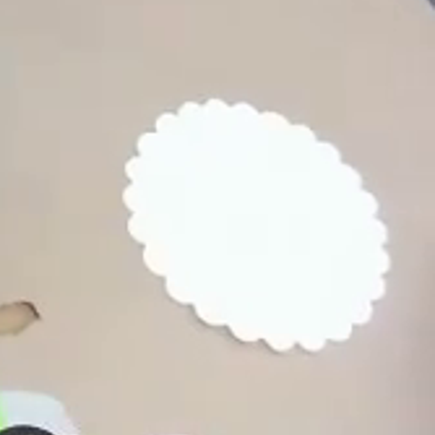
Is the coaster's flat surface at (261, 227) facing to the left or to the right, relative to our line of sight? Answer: right
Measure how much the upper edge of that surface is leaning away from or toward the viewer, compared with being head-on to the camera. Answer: 41° away
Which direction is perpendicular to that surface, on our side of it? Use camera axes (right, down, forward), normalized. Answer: x=0.36, y=-0.62, z=-0.70
